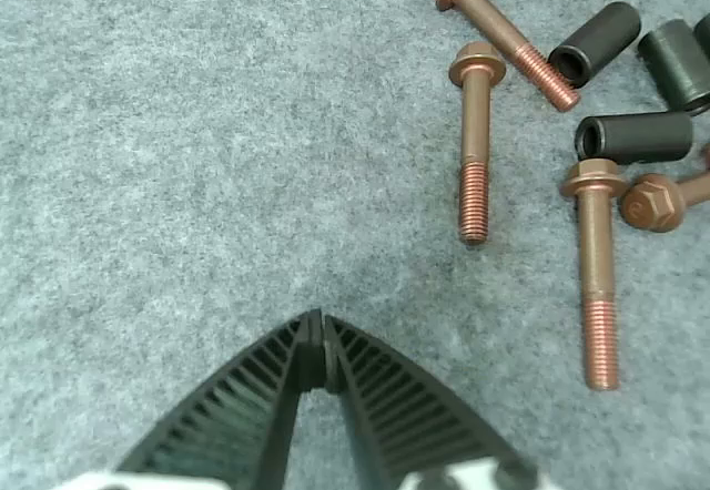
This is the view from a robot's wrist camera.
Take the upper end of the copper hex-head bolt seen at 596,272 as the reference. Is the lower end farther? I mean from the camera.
no

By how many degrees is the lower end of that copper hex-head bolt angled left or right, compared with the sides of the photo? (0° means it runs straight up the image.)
3° right

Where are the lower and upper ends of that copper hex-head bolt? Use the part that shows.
602,390 and 591,159

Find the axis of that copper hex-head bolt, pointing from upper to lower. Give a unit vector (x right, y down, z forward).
[-0.09, 0.96, -0.27]

